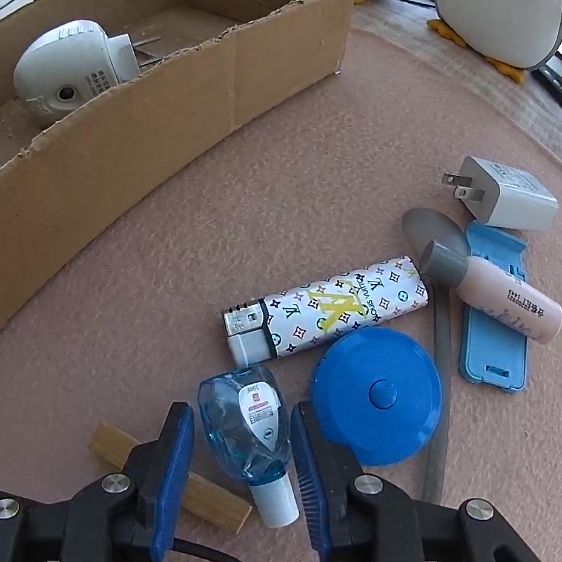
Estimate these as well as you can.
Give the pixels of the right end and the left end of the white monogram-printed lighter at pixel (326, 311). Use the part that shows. (423, 275) and (228, 345)
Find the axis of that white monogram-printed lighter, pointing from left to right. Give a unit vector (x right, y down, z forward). (0.92, -0.31, 0.23)
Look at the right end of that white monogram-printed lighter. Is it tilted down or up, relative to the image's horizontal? up
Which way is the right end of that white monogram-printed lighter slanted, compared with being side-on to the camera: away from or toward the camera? away
